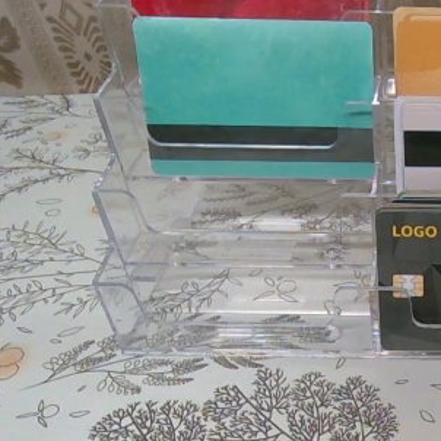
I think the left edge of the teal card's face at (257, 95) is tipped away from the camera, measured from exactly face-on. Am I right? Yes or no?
Yes
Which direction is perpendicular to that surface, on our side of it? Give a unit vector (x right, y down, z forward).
(-0.37, 0.15, -0.92)
